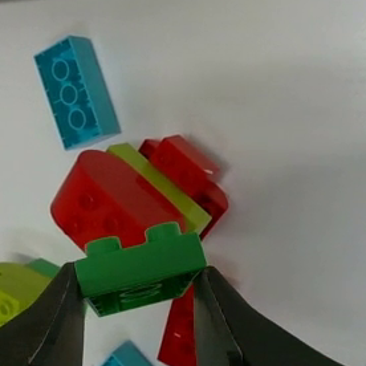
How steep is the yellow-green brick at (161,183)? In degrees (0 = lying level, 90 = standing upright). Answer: 3 deg
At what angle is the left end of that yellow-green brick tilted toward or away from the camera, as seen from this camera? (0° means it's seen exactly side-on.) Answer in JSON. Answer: {"direction": "away", "degrees": 18}
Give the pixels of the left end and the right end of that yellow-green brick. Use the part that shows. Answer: (115,141) and (206,225)
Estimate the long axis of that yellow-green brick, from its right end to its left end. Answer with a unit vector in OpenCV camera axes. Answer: [-0.71, -0.65, 0.28]
